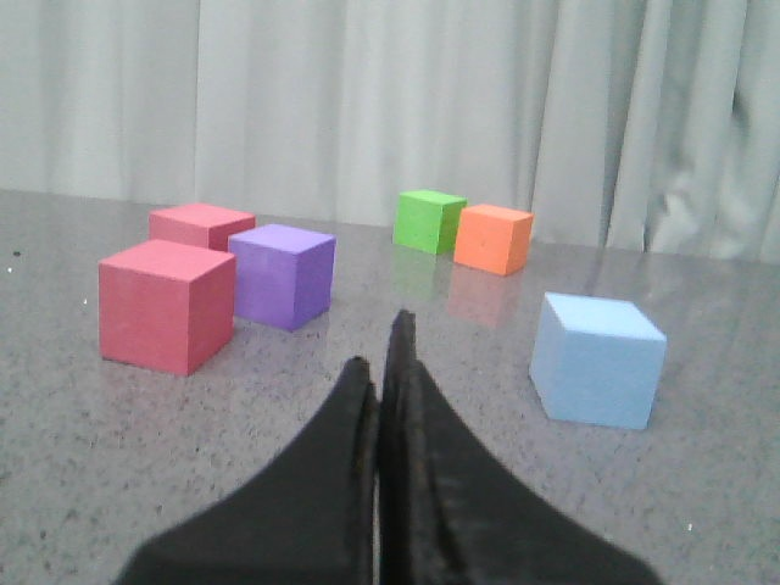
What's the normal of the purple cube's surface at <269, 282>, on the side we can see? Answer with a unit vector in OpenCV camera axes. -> (-0.36, 0.28, -0.89)
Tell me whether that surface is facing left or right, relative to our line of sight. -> left
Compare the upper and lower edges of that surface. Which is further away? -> lower
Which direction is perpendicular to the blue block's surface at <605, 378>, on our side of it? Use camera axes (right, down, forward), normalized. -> (-0.06, 0.33, -0.94)
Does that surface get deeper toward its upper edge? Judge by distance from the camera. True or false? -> false
